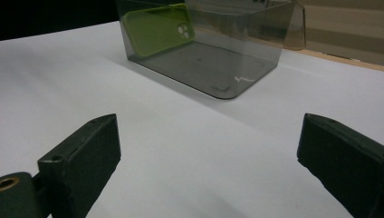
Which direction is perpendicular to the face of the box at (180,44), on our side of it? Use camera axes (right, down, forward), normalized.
[-0.67, 0.44, -0.60]
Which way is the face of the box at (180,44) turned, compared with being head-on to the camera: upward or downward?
down
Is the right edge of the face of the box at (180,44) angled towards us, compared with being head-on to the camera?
yes
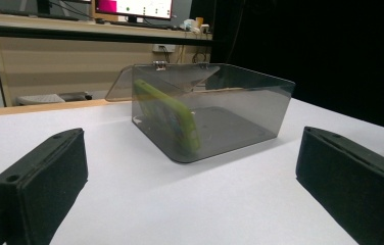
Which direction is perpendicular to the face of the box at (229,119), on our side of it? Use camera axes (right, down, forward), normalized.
[0.58, 0.42, -0.70]
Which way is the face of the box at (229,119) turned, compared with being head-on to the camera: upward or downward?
down
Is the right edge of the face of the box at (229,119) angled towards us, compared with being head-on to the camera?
no
